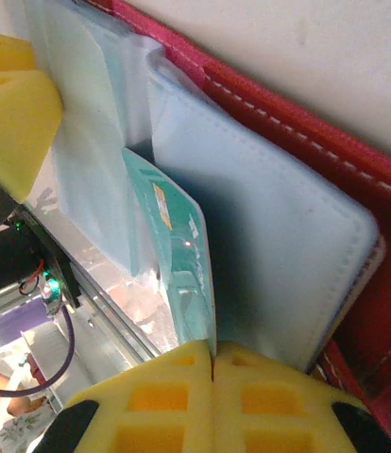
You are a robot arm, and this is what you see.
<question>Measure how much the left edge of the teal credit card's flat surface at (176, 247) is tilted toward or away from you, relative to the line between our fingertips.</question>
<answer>away by 55 degrees</answer>
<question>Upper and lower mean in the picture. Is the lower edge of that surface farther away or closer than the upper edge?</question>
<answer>farther away</answer>
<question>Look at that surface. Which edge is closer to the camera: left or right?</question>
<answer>right</answer>
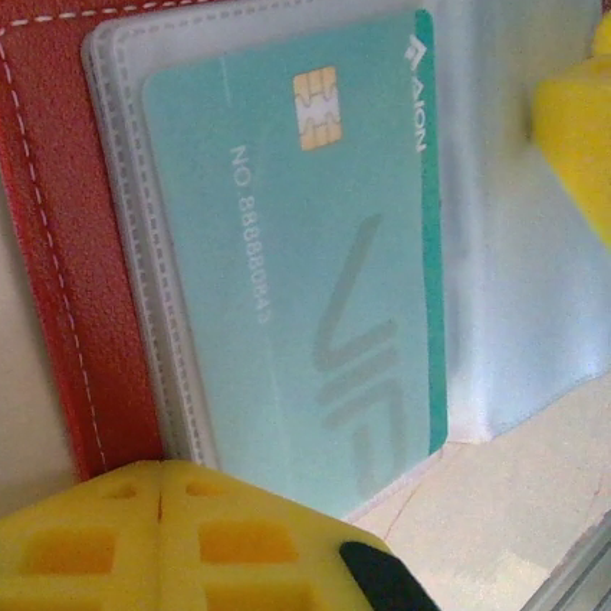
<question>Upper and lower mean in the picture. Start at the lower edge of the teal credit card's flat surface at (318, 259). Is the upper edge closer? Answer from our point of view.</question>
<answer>yes</answer>
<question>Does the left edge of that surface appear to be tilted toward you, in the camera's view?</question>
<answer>yes</answer>
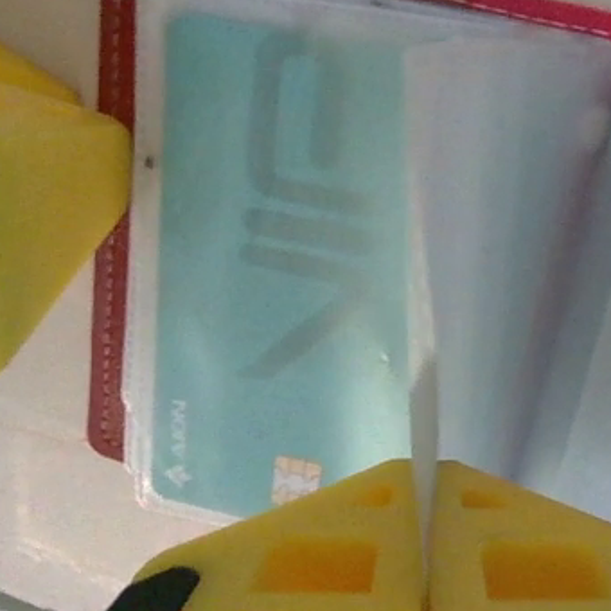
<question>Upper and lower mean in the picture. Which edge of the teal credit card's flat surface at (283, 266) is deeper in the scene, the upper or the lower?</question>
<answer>lower</answer>
